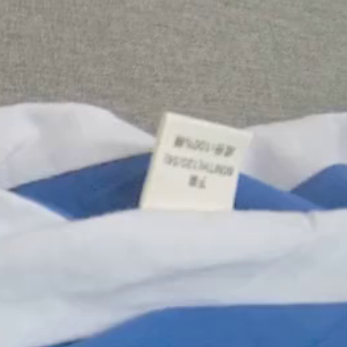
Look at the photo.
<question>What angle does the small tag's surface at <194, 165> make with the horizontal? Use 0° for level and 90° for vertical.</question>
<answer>25 degrees</answer>
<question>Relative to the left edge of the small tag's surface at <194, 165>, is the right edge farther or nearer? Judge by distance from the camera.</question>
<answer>farther</answer>
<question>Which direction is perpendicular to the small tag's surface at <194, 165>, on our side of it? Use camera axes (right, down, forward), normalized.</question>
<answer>x=0.55, y=0.03, z=-0.84</answer>
